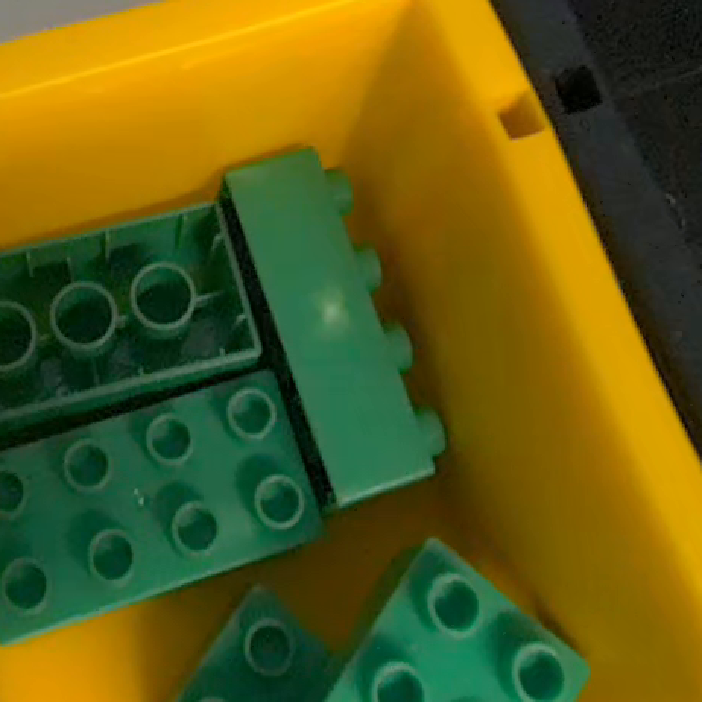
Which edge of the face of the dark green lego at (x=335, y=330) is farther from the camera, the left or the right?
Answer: The right edge
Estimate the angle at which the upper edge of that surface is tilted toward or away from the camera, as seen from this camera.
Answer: 15° away from the camera
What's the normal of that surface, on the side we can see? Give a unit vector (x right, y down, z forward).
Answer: (0.20, -0.24, -0.95)
